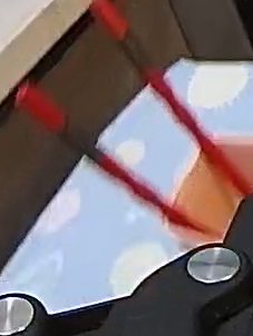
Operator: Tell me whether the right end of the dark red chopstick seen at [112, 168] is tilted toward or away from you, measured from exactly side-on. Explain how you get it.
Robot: Ends: right [213, 242]; left [16, 88]
Axis, left to right (right, down, forward): (0.73, 0.55, 0.41)
Result: Away
